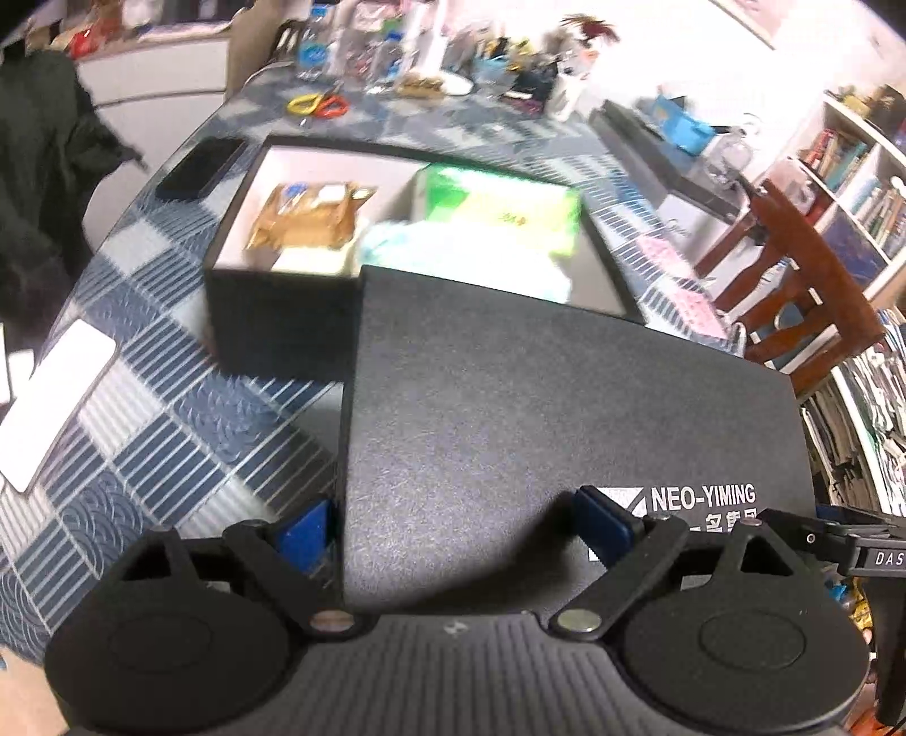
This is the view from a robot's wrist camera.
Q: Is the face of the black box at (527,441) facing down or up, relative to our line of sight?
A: Up.
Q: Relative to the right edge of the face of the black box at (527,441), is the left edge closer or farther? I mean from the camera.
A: Closer.
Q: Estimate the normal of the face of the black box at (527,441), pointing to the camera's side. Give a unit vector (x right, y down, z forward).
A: x=0.32, y=-0.43, z=-0.85
